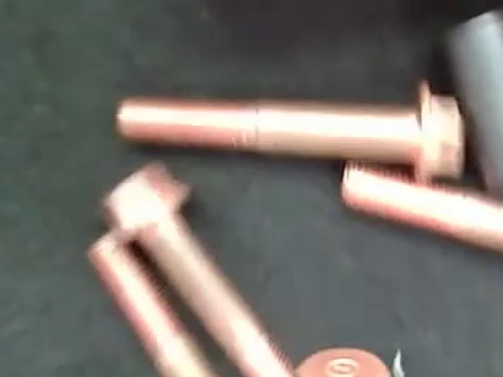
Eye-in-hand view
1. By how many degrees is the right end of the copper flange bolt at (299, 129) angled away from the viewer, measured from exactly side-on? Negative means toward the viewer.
-4
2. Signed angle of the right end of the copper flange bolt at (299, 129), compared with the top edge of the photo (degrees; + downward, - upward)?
3
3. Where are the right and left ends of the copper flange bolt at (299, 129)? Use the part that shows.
(465, 139) and (117, 118)
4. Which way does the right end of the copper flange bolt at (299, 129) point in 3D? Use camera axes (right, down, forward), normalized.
[0.99, 0.02, -0.13]
